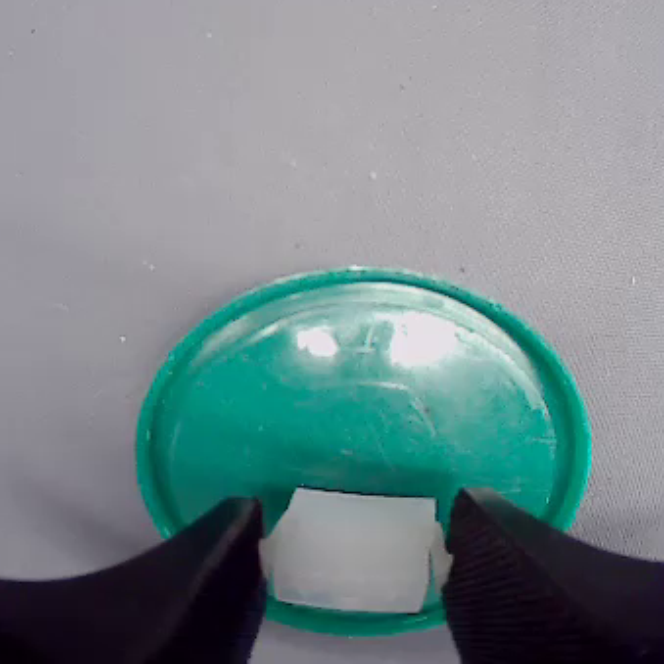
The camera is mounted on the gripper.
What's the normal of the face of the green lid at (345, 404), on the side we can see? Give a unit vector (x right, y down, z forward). [-0.09, 0.15, -0.98]
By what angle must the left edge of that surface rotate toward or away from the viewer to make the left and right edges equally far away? turn it toward the viewer by 4°
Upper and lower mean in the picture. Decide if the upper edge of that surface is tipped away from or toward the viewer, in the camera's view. toward the viewer
